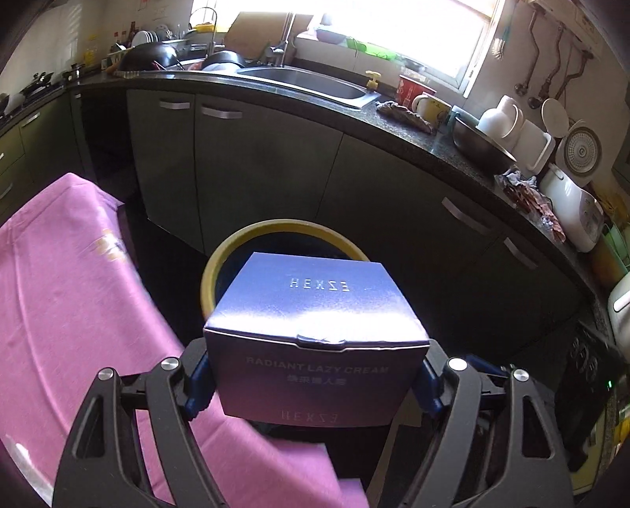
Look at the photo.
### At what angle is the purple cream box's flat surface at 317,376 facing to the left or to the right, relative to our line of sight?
1° to the left.

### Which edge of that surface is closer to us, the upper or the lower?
The upper edge.

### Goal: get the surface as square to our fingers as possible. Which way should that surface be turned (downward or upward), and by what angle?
Turn it 3° upward.

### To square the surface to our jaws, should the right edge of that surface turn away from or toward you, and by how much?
Turn it 2° away from me.

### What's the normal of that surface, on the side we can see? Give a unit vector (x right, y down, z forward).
(-0.02, 0.32, -0.95)

